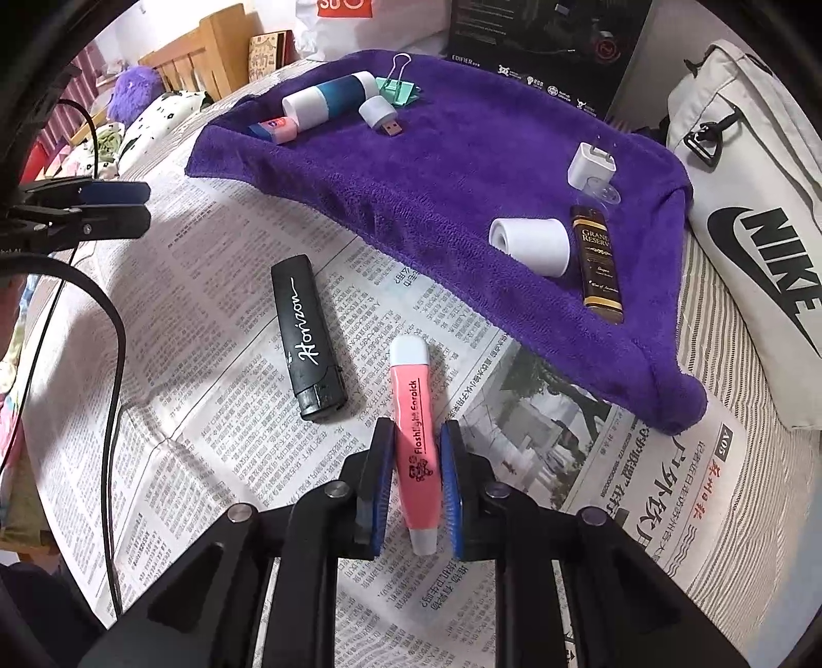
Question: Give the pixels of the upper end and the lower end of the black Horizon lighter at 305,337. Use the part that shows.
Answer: 291,256 and 325,416

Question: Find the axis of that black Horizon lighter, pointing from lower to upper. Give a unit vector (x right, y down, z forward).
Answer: [-0.33, -0.87, 0.37]

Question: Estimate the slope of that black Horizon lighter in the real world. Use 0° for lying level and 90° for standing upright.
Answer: 2 deg

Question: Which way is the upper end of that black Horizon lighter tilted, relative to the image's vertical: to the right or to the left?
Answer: left

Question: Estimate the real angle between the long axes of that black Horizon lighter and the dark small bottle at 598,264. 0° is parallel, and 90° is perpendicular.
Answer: 30 deg

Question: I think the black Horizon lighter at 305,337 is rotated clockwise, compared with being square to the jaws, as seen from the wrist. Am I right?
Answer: no

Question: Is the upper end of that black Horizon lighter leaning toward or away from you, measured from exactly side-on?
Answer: away

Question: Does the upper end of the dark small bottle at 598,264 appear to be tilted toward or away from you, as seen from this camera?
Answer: away

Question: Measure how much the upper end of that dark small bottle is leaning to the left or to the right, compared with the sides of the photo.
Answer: 9 deg left

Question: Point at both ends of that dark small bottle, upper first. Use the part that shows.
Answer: 586,205 and 606,325

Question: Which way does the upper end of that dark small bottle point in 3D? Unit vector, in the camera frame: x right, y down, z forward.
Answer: [0.19, -0.90, 0.40]

